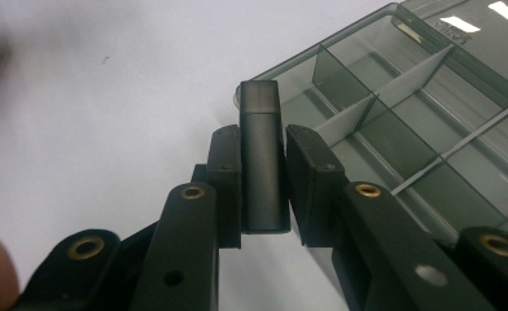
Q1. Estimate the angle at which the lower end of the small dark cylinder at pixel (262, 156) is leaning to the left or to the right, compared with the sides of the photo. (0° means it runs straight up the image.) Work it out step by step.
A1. Ends: lower (268, 233); upper (255, 80)
Result: To the right by 5 degrees.

